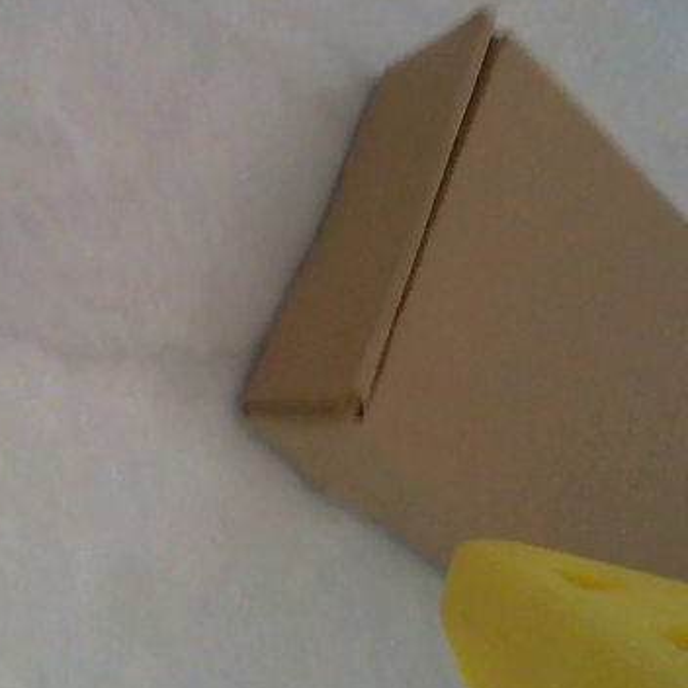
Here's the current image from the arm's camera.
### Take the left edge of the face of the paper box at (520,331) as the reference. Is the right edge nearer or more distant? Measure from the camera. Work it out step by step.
Normal (right, down, forward): x=0.69, y=-0.06, z=-0.72
Result: more distant

